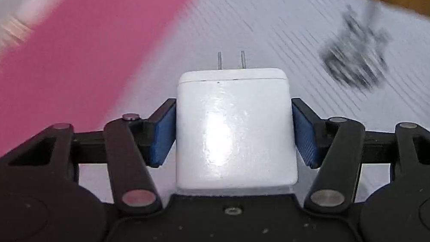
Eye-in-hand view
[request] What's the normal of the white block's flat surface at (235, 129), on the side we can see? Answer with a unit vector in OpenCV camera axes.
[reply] [-0.07, -0.19, -0.98]
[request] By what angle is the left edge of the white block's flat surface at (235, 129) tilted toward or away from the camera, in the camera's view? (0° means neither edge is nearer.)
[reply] 1 deg away from the camera
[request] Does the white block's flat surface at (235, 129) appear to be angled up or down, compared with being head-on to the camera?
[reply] up
